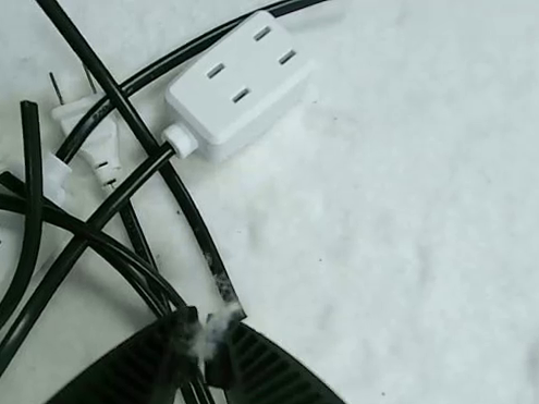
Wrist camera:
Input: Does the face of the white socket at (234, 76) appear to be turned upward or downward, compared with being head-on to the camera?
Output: up
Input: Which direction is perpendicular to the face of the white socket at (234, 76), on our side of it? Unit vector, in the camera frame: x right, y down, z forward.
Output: x=0.08, y=-0.29, z=-0.95
